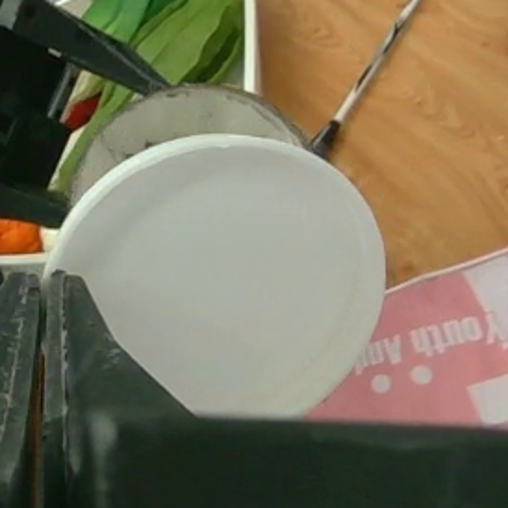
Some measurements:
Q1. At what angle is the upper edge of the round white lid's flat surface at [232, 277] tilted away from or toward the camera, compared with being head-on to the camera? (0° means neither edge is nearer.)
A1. 18 deg toward

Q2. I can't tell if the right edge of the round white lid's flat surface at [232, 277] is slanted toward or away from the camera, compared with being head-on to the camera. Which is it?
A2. Away

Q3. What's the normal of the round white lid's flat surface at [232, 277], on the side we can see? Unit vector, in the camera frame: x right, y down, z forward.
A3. [0.22, 0.28, -0.93]

